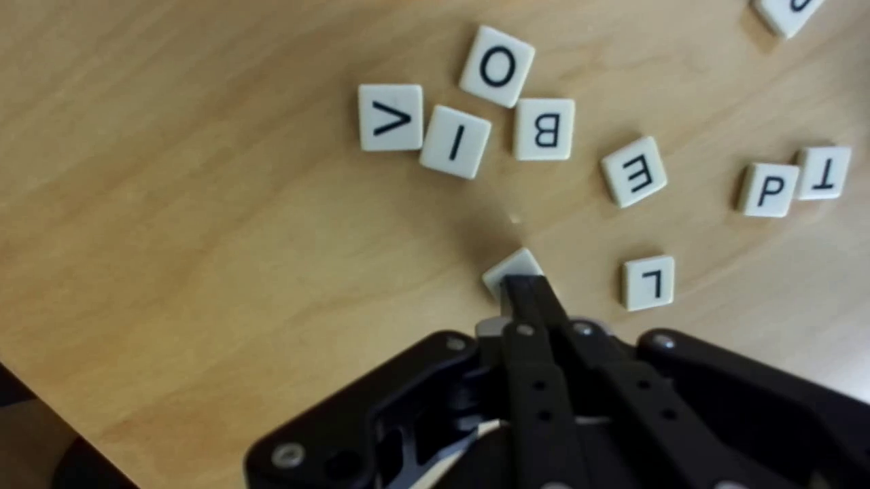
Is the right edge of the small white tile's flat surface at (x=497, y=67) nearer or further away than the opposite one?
further away
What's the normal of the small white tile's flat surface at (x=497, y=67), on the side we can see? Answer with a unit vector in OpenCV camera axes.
x=0.17, y=0.30, z=-0.94
